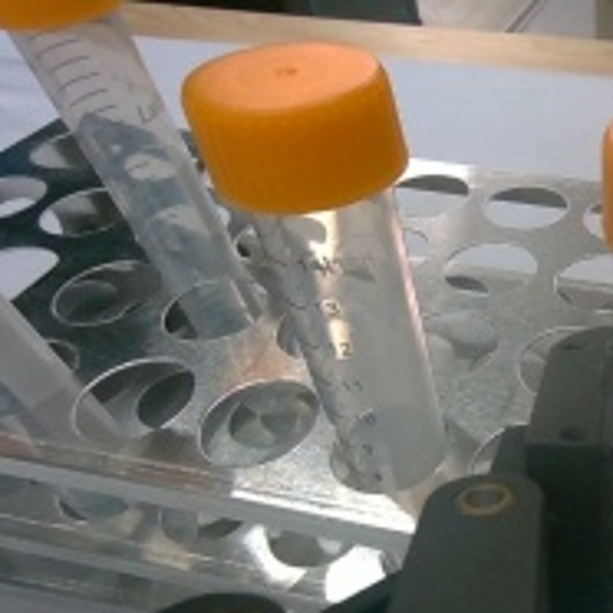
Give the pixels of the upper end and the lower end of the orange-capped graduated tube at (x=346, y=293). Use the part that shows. (x=271, y=45) and (x=413, y=509)
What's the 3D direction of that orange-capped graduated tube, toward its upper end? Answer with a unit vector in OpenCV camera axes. [-0.24, -0.77, -0.60]
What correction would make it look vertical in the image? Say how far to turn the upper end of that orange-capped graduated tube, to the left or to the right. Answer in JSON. {"turn": "right", "degrees": 17}
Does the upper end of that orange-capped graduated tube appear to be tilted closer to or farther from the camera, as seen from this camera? closer
